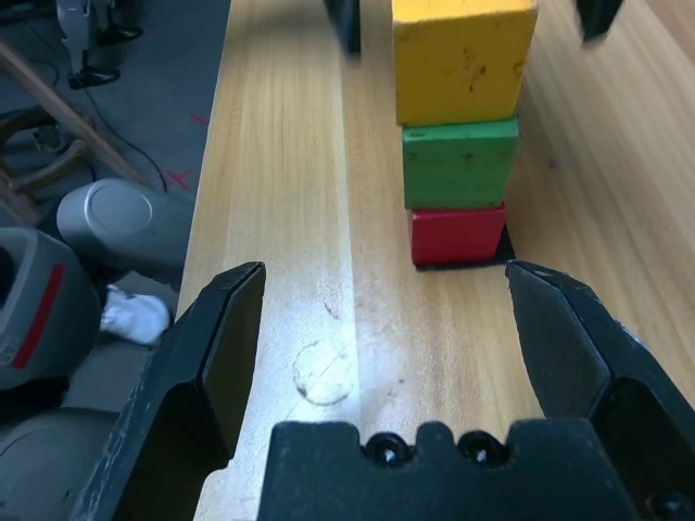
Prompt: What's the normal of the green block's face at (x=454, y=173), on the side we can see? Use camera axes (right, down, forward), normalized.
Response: x=0.02, y=0.83, z=-0.56

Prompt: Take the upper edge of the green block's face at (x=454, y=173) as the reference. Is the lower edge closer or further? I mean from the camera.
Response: further

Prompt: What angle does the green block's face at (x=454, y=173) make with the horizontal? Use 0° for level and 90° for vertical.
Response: 87 deg

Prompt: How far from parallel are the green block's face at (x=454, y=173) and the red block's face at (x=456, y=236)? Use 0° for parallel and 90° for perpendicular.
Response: 0 deg

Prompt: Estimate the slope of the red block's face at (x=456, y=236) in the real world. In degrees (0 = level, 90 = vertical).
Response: 87 deg

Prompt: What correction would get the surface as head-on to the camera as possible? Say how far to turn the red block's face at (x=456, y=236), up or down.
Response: turn it 54 deg up

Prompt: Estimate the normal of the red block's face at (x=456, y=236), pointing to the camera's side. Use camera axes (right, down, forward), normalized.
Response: x=0.02, y=0.83, z=-0.56

